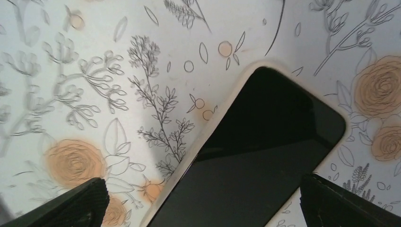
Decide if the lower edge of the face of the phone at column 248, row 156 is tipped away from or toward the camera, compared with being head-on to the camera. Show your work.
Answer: Normal (right, down, forward): x=0.02, y=0.30, z=-0.95
Result: away from the camera
